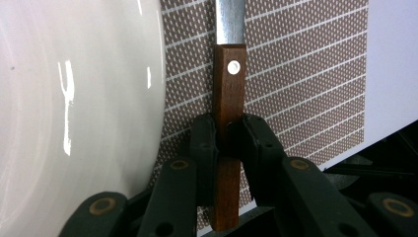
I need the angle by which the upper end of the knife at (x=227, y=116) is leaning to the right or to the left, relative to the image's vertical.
To the right by 1°

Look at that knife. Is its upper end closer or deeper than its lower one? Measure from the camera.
Closer

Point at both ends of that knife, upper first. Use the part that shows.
(x=229, y=0) and (x=225, y=231)

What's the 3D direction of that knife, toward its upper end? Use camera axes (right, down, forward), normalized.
[-0.01, -0.96, -0.29]

